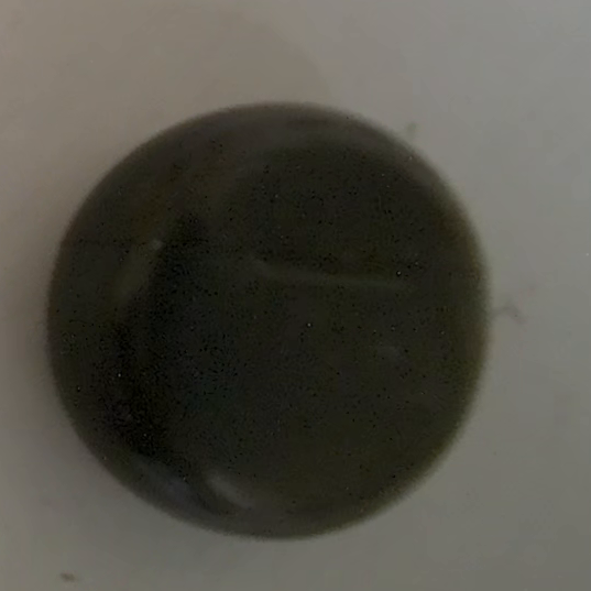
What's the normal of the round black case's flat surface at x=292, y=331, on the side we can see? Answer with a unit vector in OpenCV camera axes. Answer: (0.69, 0.05, -0.72)
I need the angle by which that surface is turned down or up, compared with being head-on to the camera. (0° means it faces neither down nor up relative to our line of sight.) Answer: 6 degrees down.
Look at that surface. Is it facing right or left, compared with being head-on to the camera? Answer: Right.
